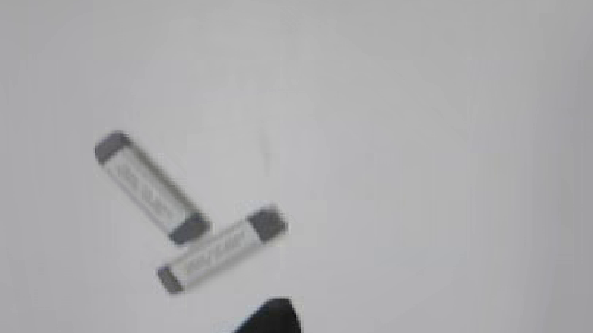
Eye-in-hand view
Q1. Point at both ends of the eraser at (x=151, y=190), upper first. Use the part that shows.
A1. (x=103, y=139) and (x=196, y=239)

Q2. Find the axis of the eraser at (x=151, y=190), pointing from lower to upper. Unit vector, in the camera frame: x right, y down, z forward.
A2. (-0.65, -0.76, 0.09)

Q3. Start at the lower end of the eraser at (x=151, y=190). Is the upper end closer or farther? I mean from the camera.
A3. farther

